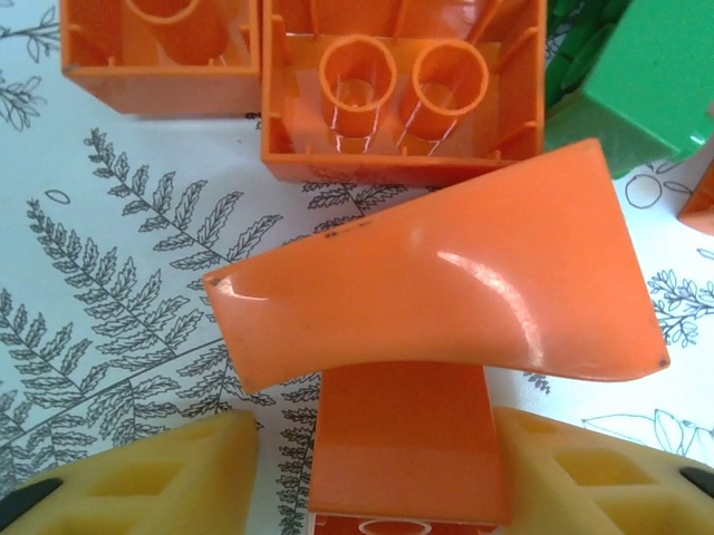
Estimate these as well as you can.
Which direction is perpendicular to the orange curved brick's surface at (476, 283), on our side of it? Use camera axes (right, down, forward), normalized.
x=0.00, y=0.06, z=-1.00
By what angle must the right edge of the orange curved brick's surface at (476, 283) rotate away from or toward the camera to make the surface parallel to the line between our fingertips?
Turn it 1° toward the camera.
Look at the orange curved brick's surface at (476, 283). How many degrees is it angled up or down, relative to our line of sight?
5° down.
